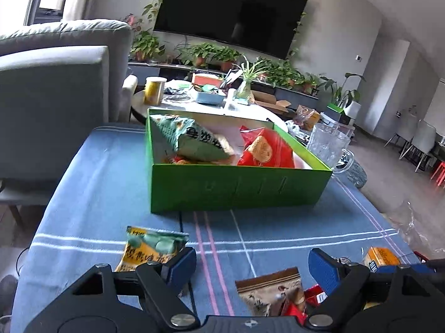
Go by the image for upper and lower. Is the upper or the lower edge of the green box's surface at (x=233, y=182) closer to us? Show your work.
Normal (right, down, forward): [0.30, 0.50, -0.81]
Result: The upper edge.
